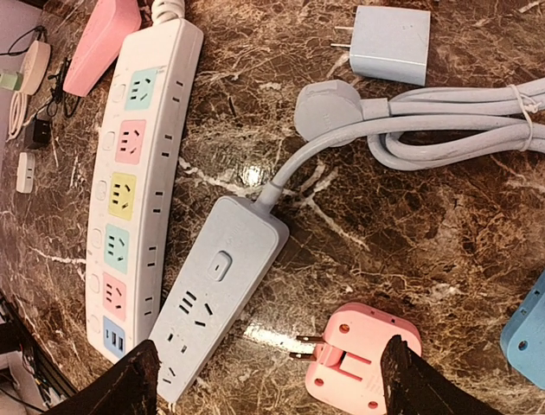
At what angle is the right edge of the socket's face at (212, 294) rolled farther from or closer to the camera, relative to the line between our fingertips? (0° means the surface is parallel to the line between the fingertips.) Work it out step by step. Normal (right, down, forward): (-0.32, 0.05, -0.94)
Line between the fingertips: (1.00, -0.01, 0.00)
Result: 19° closer
